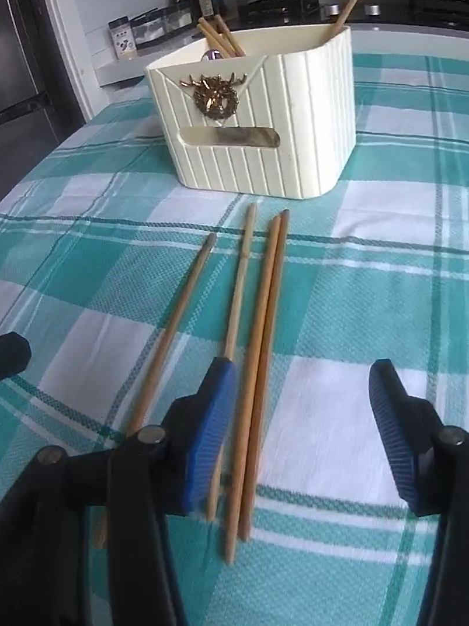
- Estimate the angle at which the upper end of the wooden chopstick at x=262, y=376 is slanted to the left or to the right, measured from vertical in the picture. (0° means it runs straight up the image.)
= 7 deg right.
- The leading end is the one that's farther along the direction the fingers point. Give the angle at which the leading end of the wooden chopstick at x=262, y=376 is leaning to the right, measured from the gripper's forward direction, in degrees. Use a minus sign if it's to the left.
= 4
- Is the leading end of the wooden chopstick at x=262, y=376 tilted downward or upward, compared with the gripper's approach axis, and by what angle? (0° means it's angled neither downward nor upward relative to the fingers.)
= 34 deg up.
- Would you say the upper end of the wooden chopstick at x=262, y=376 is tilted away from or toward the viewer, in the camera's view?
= Away.
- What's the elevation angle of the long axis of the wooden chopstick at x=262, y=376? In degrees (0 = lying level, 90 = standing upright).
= 0 deg.
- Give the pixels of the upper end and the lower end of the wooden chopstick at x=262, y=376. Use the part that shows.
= x=286, y=209 and x=243, y=540
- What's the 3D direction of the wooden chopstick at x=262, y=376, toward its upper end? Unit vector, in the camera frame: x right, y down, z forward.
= x=0.18, y=-0.82, z=0.55
